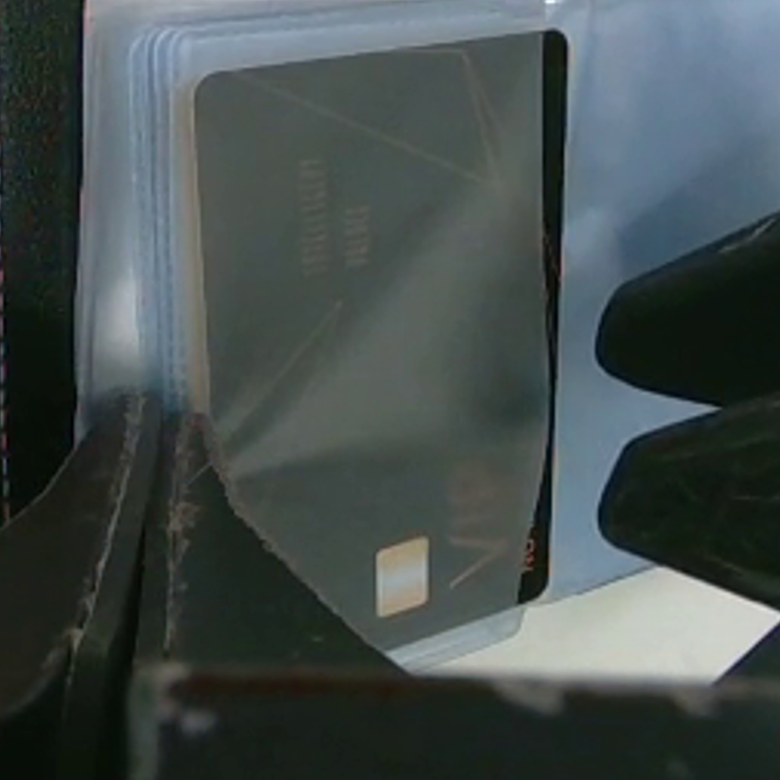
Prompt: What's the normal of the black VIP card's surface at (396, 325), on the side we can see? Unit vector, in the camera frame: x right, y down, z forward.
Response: x=0.57, y=0.27, z=-0.78

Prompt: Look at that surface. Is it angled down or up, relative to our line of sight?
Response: Down.

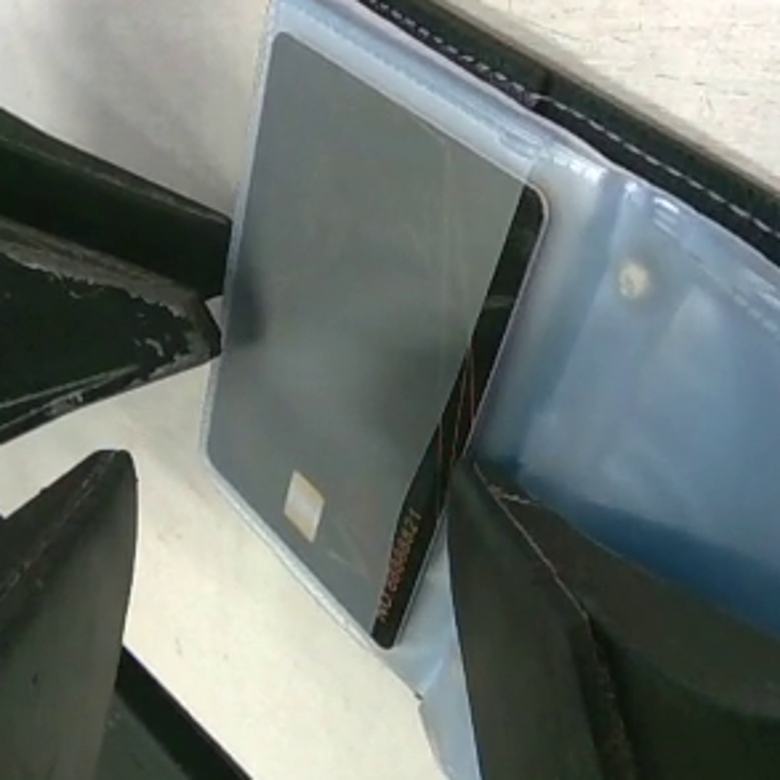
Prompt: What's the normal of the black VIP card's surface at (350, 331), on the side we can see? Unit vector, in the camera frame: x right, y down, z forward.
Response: x=-0.76, y=0.26, z=-0.60

